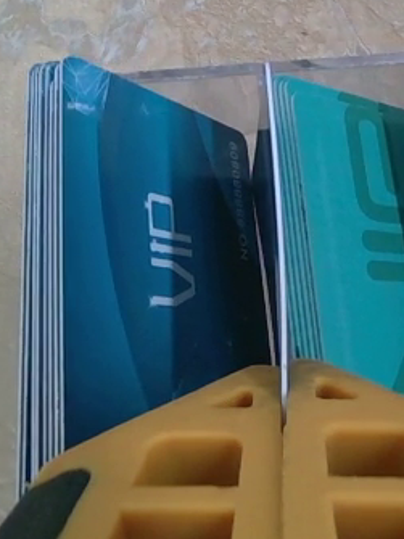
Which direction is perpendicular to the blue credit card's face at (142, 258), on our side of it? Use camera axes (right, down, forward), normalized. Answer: (0.68, -0.26, -0.68)
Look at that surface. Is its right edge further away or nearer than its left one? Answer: further away
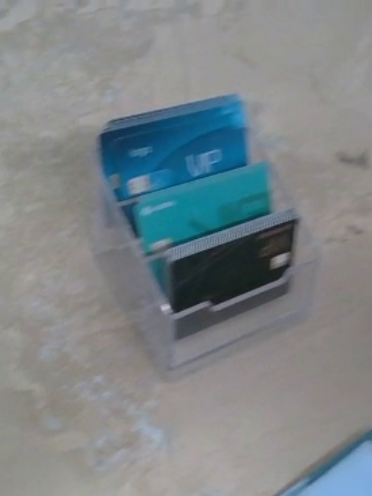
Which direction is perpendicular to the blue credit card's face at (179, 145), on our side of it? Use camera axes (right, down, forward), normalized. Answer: (0.50, 0.19, -0.84)
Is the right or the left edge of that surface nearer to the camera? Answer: left
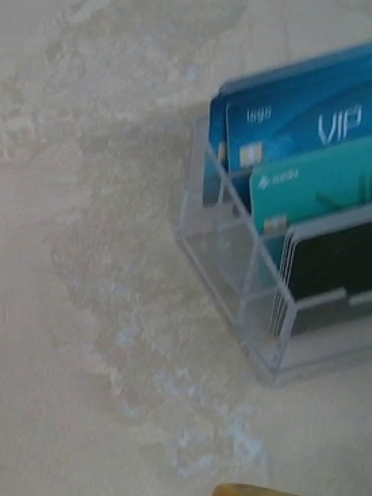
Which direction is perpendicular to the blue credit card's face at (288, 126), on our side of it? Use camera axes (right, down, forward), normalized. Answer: (0.49, 0.18, -0.85)
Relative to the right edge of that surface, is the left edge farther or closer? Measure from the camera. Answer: closer
